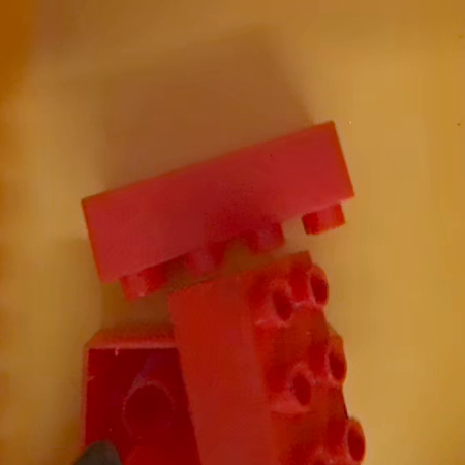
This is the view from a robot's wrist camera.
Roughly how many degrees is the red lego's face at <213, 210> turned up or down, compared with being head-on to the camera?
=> down by 1°
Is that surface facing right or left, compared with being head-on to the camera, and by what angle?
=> 0°
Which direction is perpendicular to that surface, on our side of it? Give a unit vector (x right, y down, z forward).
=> (0.02, 0.04, -1.00)
